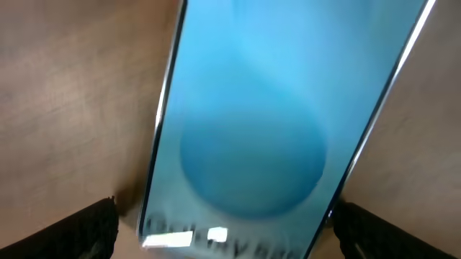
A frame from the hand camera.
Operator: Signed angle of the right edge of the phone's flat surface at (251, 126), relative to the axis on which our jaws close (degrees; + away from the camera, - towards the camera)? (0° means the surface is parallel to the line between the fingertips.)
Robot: -2
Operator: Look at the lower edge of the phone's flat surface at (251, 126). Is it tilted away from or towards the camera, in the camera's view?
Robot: Away from the camera
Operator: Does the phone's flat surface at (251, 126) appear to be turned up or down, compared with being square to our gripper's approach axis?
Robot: Up
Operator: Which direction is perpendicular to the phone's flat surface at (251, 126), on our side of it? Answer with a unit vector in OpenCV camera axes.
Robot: (-0.04, 0.25, -0.97)
